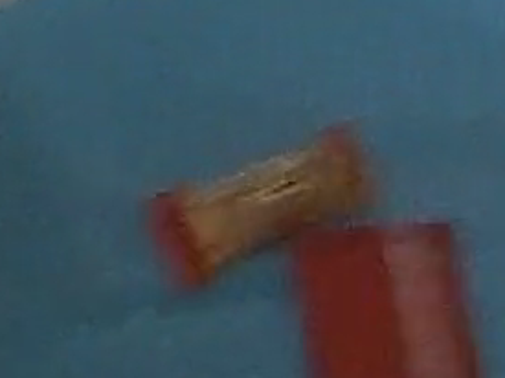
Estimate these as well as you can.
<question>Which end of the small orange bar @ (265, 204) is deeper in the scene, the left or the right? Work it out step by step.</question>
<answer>Ends: right (369, 160); left (160, 247)
Axis, left to right (right, down, forward): (0.89, -0.35, 0.30)
Result: The right end.</answer>
